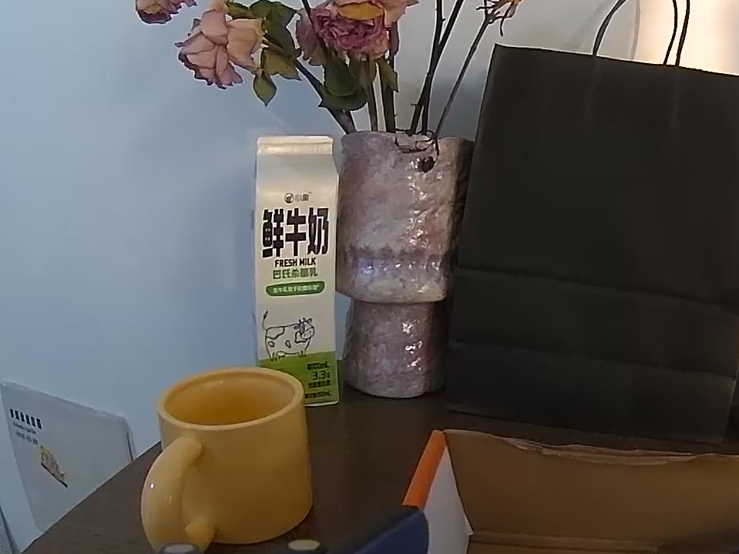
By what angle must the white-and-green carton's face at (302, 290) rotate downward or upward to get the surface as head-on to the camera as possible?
Turn it up by 11 deg
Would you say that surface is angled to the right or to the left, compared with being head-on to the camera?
Right
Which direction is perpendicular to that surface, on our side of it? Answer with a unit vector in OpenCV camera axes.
x=0.26, y=0.16, z=-0.95
